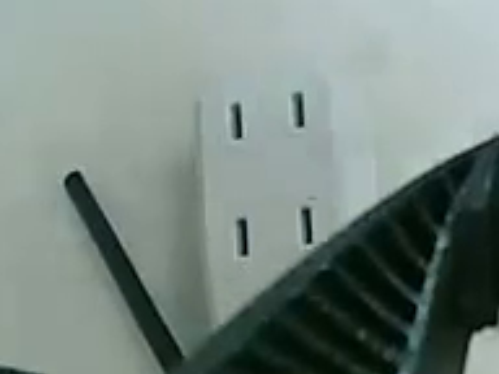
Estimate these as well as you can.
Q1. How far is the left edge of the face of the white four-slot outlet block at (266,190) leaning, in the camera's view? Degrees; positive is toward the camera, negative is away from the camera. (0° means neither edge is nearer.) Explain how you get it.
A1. Normal (right, down, forward): (-0.34, -0.21, -0.92)
Result: -19

